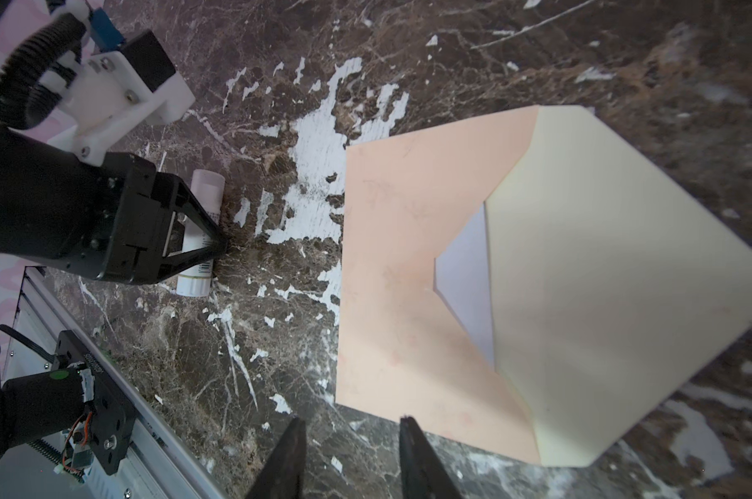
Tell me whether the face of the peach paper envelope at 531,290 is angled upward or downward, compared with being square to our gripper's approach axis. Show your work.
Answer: Normal (right, down, forward): [-0.39, -0.08, -0.92]
Fingers: [-0.09, -0.45, 0.89]
Result: up
